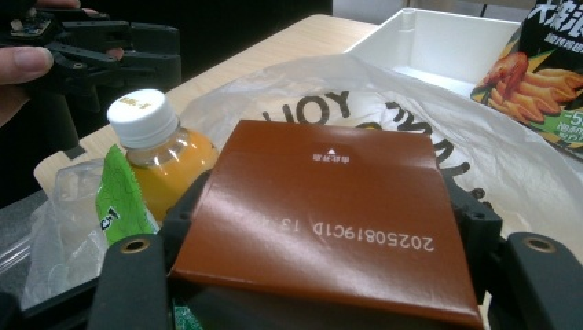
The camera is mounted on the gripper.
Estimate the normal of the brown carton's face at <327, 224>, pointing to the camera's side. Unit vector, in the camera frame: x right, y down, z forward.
x=-0.04, y=-0.71, z=-0.70
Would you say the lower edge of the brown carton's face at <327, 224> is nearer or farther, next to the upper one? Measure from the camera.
Nearer.
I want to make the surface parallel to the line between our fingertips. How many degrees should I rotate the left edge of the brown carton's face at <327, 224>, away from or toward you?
Turn it 3° toward me.
